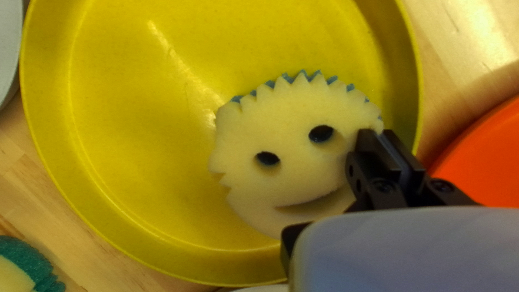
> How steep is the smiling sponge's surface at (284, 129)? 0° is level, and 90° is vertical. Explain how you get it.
Normal (right, down, forward): (-0.13, 0.40, -0.91)
Up: (-0.12, 0.32, -0.94)
Result: 4°
